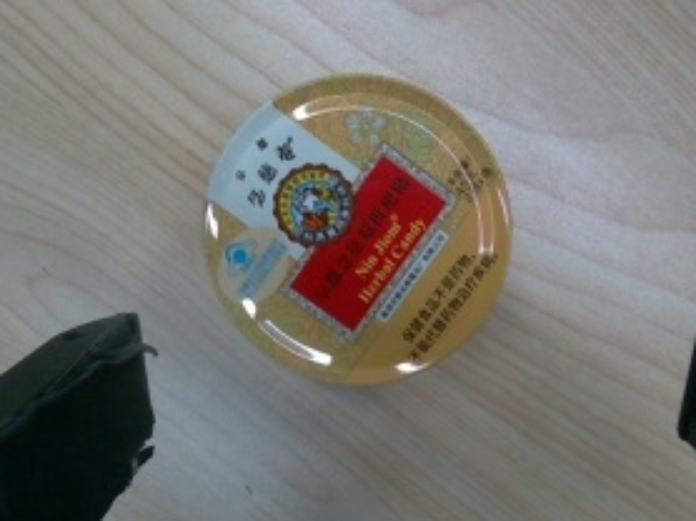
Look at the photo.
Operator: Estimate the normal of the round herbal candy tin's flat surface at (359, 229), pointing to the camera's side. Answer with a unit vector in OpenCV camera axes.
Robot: [-0.03, 0.08, -1.00]
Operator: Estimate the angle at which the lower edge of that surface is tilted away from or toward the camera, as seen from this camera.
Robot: Away from the camera by 2°.
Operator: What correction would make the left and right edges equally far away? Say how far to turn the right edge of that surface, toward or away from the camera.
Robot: Turn it away from the camera by 1°.
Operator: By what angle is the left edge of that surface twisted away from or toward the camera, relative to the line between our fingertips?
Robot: 0°.
